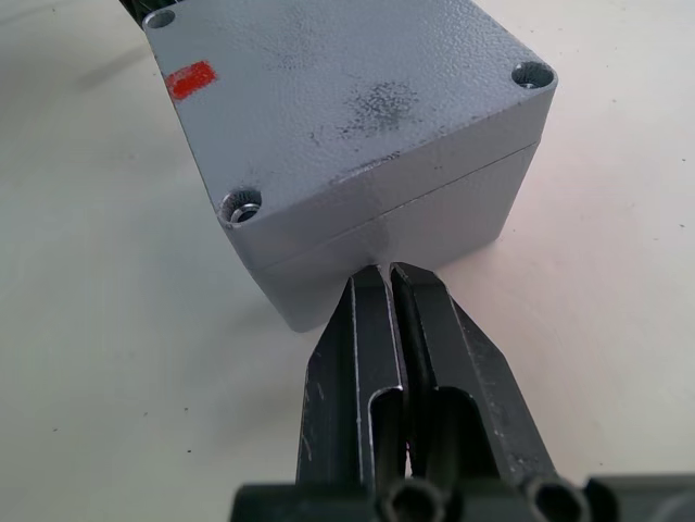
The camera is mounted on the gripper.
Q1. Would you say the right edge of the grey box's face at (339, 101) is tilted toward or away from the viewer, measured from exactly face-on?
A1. toward

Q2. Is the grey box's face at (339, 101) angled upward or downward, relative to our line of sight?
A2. up

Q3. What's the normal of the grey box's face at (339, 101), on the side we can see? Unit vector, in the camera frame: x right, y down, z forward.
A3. (-0.12, -0.49, -0.86)

